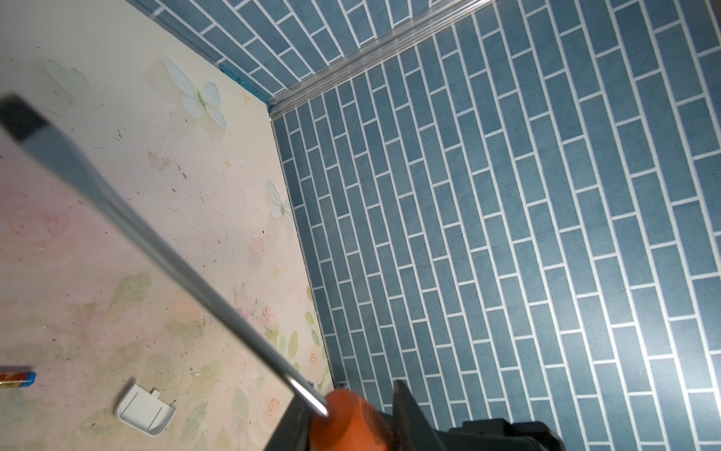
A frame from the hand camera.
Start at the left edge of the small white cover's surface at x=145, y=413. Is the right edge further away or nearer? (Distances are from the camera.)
Further away.
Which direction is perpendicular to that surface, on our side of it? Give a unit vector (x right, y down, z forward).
(0.92, -0.26, -0.28)
